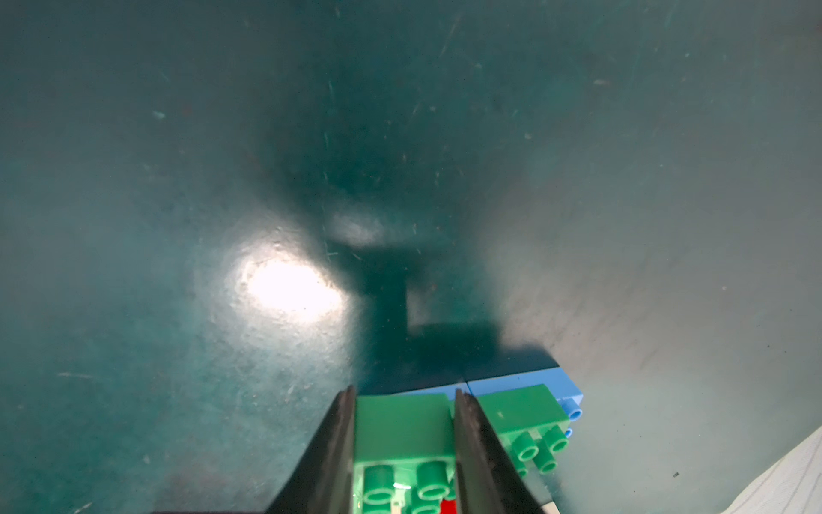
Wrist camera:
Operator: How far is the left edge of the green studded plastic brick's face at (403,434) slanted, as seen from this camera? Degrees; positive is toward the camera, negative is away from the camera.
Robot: 7
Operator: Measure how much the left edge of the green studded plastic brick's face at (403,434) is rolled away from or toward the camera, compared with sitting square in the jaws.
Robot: 7 degrees toward the camera
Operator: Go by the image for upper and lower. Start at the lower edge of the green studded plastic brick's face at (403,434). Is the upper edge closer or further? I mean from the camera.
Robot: further
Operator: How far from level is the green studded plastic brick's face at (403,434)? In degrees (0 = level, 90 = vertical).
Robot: 82 degrees
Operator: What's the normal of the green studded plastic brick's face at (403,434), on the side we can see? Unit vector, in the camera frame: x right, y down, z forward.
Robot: x=0.12, y=-0.81, z=-0.58
